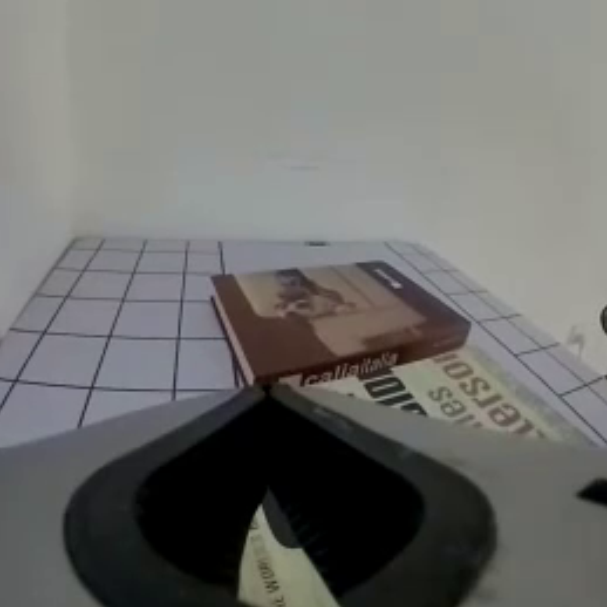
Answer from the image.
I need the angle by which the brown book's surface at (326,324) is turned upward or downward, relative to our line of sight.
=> upward by 54°
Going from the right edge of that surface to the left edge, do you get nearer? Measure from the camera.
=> yes
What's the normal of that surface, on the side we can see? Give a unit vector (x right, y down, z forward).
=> x=0.14, y=-0.83, z=-0.54
